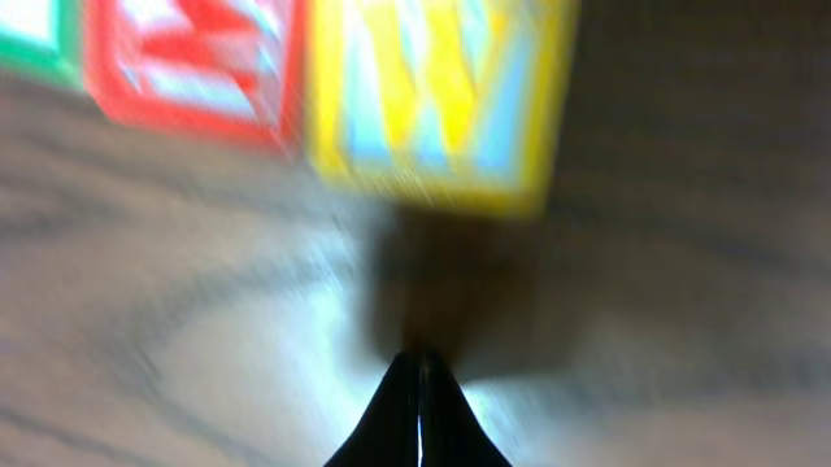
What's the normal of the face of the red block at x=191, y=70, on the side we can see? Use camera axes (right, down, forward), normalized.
(-0.10, 0.31, -0.95)
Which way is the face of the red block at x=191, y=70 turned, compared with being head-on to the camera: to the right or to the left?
to the left
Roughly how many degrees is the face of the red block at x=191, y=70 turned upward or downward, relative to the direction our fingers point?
upward by 7°
